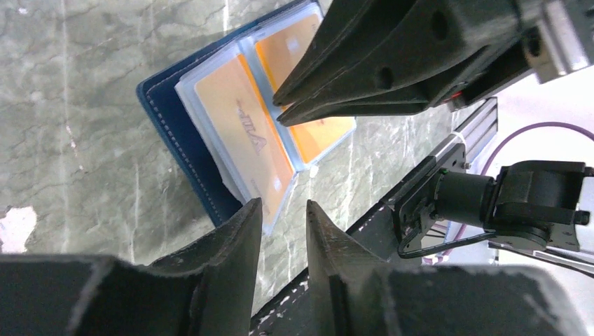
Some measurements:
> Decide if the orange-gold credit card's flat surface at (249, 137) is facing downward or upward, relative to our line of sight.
Up
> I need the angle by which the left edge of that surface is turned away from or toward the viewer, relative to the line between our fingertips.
Toward by 56°
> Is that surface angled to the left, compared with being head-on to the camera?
Nope
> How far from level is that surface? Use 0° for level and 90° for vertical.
17°
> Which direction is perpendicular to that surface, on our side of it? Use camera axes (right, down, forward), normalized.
x=0.83, y=-0.08, z=-0.56
